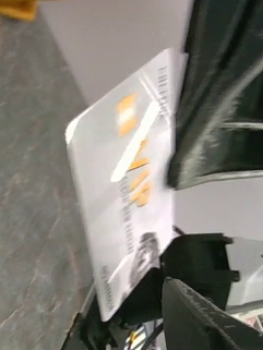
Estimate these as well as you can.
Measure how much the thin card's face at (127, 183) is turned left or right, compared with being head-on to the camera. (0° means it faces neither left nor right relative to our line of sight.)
57 degrees right
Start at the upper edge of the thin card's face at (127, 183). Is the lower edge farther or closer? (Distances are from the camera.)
farther
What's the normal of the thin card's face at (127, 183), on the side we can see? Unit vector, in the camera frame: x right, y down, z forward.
[0.82, 0.23, -0.52]
